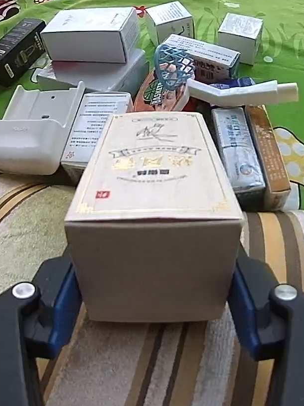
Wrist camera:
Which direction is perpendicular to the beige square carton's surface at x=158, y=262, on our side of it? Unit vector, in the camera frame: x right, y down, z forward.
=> x=0.01, y=0.56, z=-0.83
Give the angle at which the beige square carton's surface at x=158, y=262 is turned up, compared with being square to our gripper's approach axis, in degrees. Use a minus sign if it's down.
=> -10
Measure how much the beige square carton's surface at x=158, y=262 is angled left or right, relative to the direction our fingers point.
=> Right by 1 degree
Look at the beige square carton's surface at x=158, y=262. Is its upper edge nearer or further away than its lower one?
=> Nearer
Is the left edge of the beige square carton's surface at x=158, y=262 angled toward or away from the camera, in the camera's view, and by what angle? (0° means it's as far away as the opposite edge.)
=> Toward by 3 degrees
